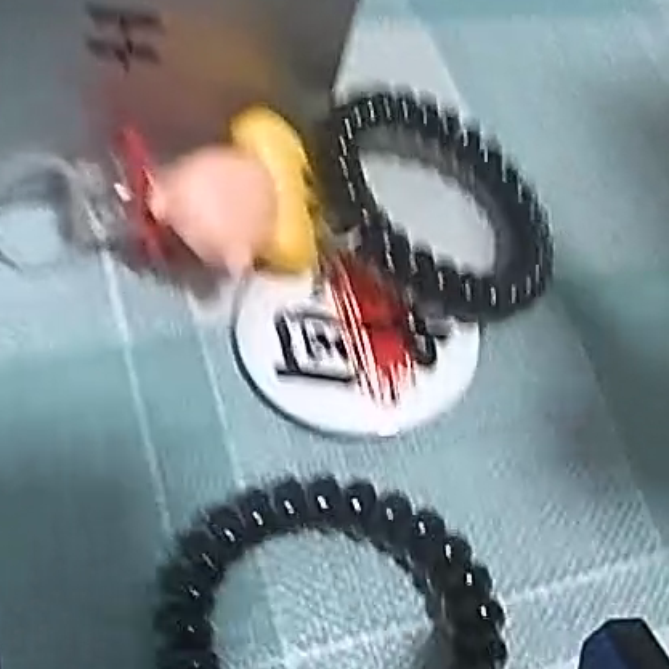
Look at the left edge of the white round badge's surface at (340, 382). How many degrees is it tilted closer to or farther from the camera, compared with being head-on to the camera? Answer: closer by 6°
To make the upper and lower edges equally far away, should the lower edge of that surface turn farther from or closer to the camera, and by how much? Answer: turn it farther from the camera by 28°
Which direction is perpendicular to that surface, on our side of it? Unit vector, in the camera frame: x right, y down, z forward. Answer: (0.09, -0.50, -0.86)
